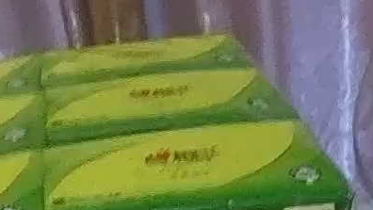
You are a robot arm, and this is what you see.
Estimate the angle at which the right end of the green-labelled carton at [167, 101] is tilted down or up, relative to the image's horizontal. Up by 6°
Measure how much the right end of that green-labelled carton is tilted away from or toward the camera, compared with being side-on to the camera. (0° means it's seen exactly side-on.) Away by 6°
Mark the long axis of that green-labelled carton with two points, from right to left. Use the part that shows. [291, 91] and [43, 118]
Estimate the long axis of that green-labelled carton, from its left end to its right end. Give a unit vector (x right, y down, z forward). [0.98, -0.11, 0.13]
